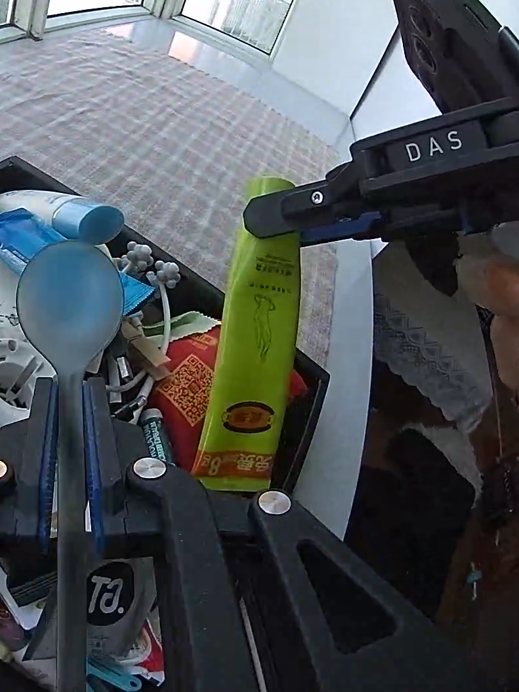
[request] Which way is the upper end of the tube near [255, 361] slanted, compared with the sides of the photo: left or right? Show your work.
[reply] Ends: upper [272, 229]; lower [224, 491]
Result: Right
